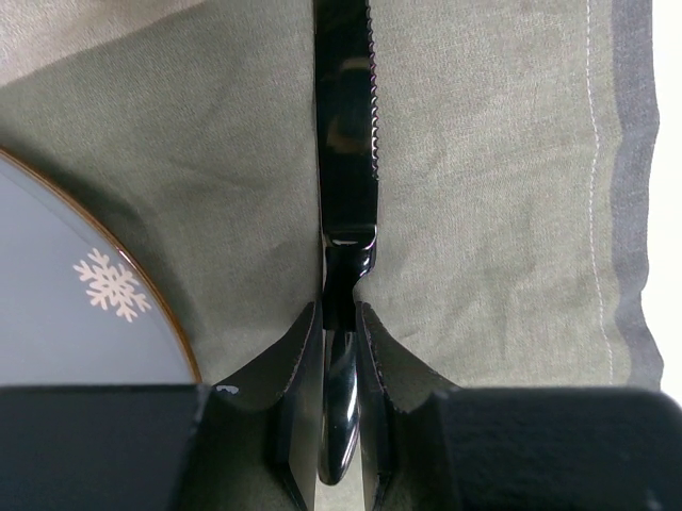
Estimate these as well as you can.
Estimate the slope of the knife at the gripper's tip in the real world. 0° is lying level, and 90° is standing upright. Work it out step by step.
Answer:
Ends: upper (x=346, y=0); lower (x=339, y=484)
Axis, lower to upper (right, down, forward): [0.01, -0.97, -0.25]
Up: [0.10, 0.32, -0.94]
Result: 4 deg
